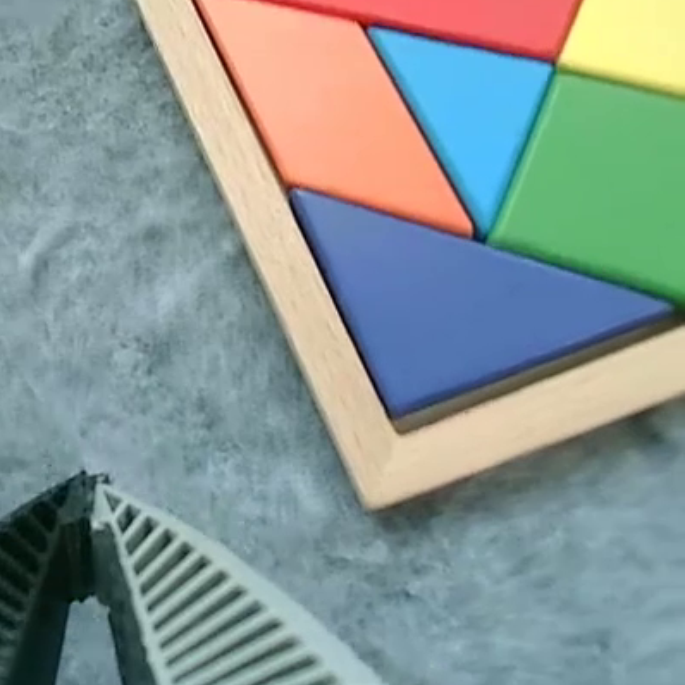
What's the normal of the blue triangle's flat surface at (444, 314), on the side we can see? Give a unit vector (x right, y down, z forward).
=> (0.01, -0.25, -0.97)
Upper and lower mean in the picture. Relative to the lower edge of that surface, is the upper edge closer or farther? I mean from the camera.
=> farther
